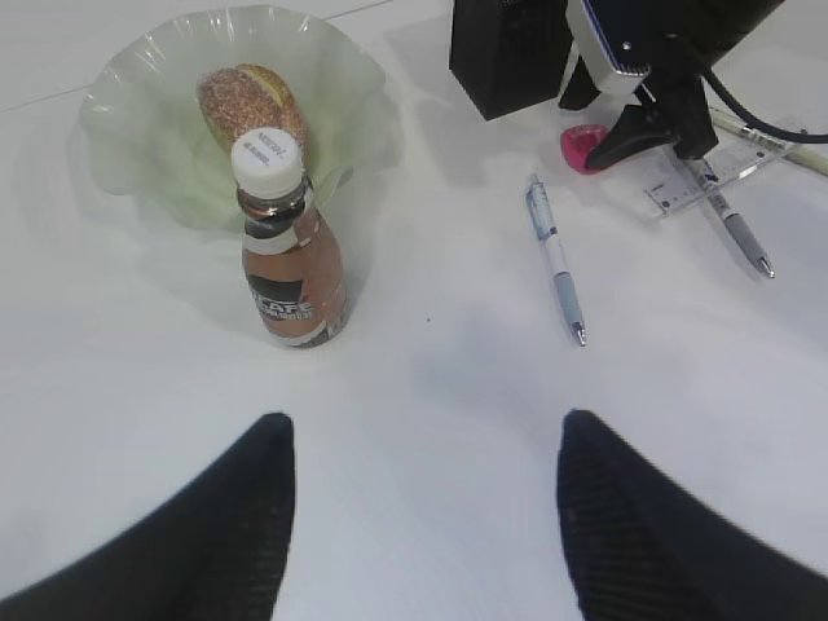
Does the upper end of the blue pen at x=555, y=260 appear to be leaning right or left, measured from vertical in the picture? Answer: left
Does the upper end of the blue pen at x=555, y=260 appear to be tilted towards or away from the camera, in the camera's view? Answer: away from the camera
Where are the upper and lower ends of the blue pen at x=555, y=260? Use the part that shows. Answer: x=528, y=175 and x=583, y=346
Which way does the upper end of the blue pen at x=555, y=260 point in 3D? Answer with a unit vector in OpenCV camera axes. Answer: (-0.16, -0.87, 0.47)
